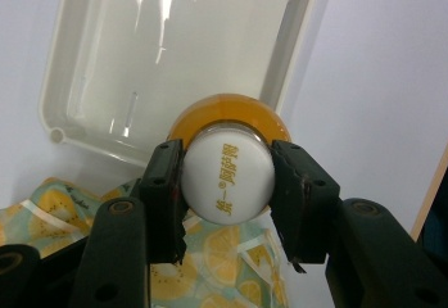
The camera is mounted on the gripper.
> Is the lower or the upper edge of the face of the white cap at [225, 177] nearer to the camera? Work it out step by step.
Normal (right, down, forward): x=-0.02, y=0.18, z=-0.98
Result: Upper
